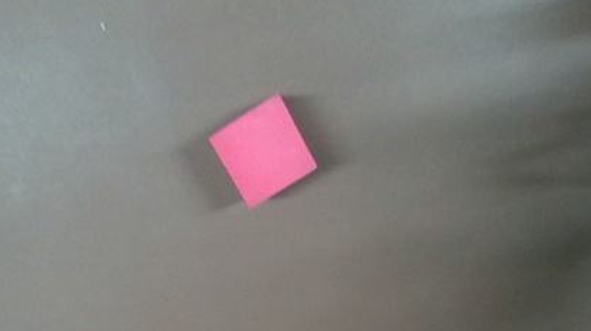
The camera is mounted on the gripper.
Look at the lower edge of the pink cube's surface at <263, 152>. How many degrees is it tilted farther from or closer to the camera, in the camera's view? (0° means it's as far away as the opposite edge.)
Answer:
4° farther
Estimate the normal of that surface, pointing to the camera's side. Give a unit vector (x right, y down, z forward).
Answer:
(0.06, 0.09, -0.99)
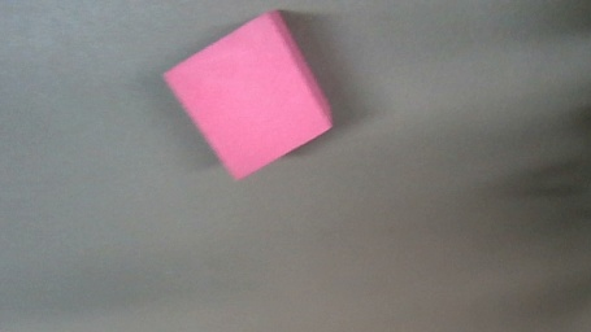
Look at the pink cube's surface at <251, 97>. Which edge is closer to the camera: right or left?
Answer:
Right
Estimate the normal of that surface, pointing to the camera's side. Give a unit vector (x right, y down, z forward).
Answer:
(-0.09, 0.27, -0.96)
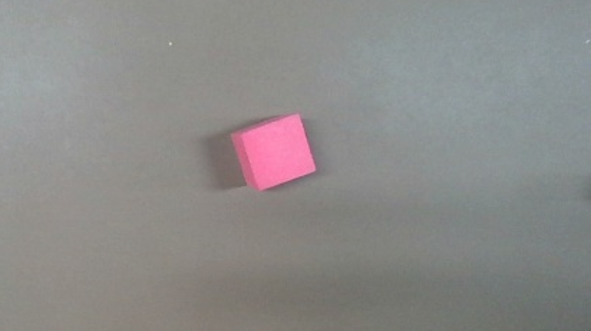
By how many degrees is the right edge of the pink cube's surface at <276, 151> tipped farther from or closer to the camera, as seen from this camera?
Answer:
12° farther
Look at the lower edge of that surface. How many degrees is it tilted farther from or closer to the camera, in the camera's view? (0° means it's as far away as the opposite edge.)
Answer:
2° farther
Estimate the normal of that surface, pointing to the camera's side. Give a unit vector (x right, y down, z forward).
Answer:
(0.24, 0.05, -0.97)
